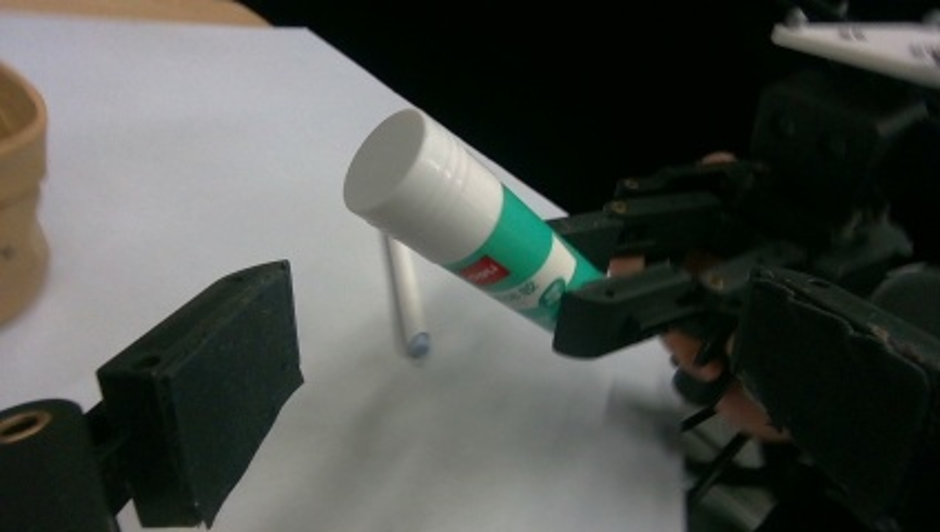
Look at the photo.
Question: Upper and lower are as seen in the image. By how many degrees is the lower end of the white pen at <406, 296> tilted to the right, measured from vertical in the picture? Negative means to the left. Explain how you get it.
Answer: Ends: lower <418, 359>; upper <395, 234>
Result: 11

